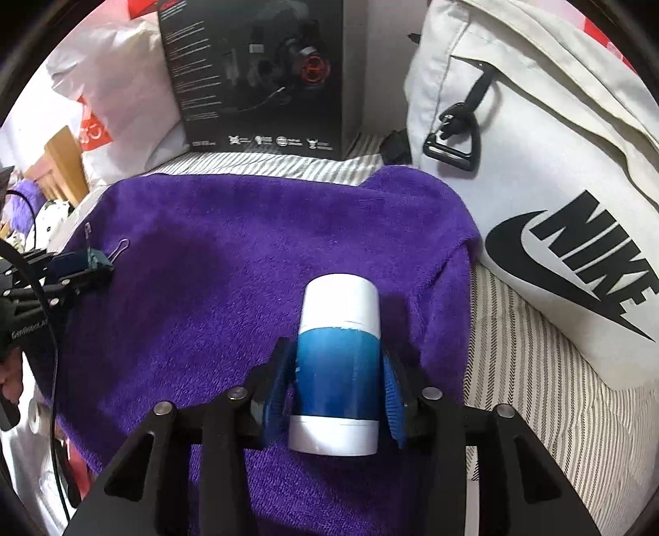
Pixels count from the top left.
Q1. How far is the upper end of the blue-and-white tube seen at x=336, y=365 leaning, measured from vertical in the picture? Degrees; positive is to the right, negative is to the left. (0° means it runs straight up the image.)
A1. 2

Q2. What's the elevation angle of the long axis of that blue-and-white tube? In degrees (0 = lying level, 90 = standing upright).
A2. 1 degree.

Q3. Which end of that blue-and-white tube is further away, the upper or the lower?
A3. Upper.

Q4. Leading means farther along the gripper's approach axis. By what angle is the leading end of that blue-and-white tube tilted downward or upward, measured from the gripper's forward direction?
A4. 41 degrees up.

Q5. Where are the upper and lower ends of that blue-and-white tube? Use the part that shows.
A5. x=339, y=273 and x=333, y=455

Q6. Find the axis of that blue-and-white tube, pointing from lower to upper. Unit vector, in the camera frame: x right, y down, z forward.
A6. (0.05, -0.80, 0.59)

